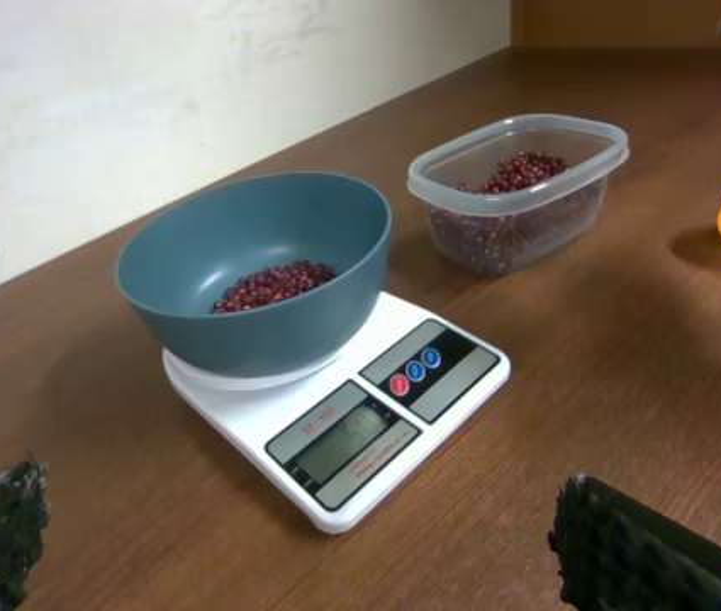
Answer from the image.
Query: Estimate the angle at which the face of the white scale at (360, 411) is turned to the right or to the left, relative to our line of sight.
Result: 3 degrees left
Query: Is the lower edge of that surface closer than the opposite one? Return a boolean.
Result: true
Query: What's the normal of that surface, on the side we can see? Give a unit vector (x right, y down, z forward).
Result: [-0.05, -0.76, -0.65]
